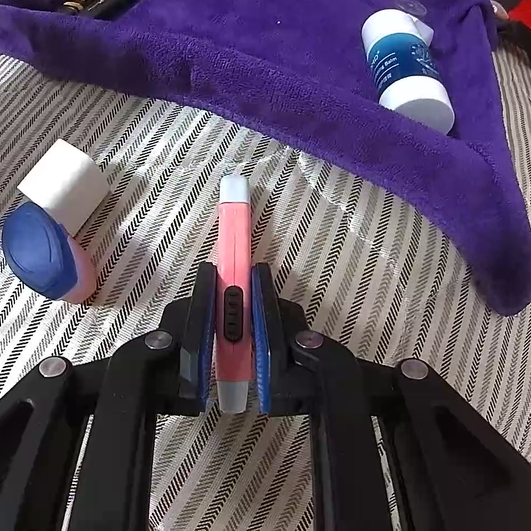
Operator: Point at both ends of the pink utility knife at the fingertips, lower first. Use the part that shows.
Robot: (233,414) and (234,175)
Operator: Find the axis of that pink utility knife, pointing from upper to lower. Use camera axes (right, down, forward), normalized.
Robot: [0.03, 0.96, -0.27]
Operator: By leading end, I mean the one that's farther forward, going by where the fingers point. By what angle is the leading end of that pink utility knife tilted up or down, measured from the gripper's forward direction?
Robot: Up by 46°.
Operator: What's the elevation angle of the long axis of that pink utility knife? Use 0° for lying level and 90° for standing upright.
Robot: 1°.
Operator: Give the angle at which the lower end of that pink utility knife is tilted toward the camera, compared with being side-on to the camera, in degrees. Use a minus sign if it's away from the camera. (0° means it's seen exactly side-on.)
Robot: 12
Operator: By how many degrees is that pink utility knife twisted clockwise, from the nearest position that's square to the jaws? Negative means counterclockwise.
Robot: 0
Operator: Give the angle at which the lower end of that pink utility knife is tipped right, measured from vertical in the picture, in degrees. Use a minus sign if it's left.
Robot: 0
